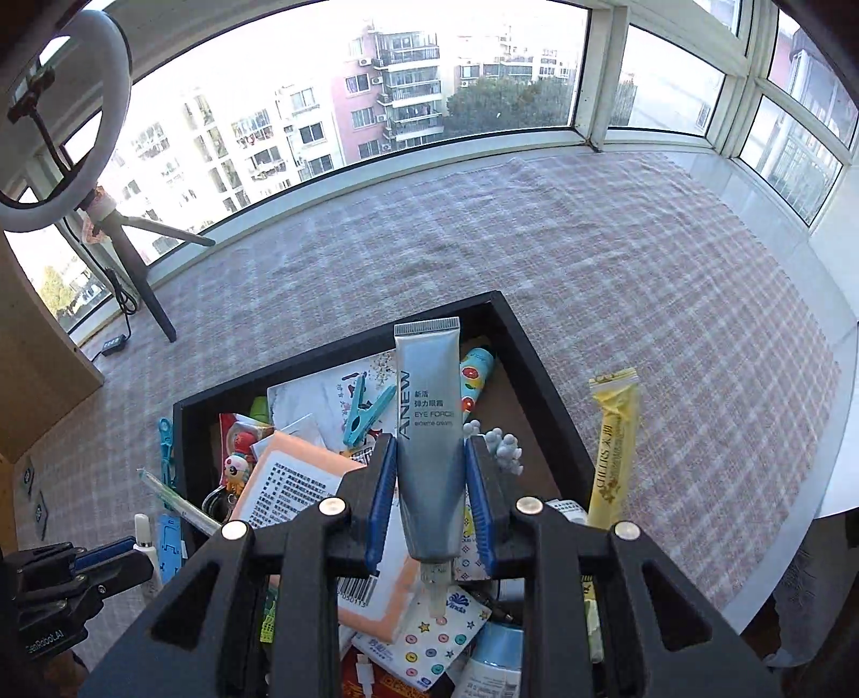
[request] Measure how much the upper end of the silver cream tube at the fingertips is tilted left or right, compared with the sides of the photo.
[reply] Left by 2 deg.
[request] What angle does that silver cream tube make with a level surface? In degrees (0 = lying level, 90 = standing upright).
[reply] 15 deg.
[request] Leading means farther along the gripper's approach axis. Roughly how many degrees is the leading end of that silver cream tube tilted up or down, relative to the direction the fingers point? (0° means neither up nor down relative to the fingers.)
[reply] Up by 62 deg.
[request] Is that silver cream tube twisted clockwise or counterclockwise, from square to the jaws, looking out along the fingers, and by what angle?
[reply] Counterclockwise by 2 deg.
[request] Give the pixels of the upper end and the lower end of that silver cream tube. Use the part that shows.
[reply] (427,318) and (435,620)
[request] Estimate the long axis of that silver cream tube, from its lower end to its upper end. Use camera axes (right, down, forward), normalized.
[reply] (-0.03, -0.97, 0.25)
